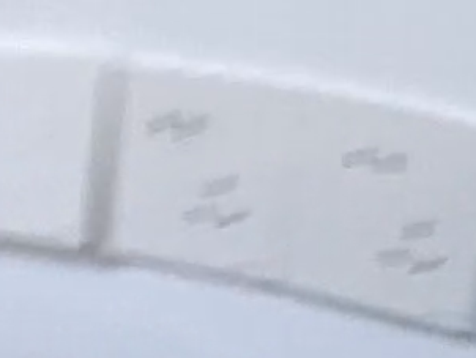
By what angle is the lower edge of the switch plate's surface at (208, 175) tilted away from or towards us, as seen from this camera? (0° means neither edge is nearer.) away from us by 11°
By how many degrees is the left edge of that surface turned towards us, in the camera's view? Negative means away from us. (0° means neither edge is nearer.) -23
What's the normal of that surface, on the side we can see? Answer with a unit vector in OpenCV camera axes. (-0.35, 0.17, -0.92)
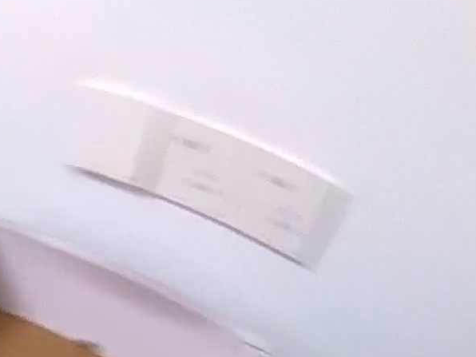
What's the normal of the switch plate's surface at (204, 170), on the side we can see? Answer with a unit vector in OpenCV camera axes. (-0.18, 0.17, -0.97)
